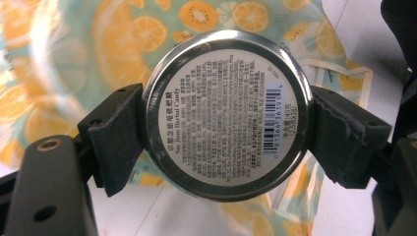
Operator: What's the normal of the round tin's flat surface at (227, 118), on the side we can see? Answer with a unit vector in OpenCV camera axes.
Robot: (0.00, 0.15, -0.99)
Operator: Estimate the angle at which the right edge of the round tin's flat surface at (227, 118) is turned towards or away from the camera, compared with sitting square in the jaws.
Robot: 0°
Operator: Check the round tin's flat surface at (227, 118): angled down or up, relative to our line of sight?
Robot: down
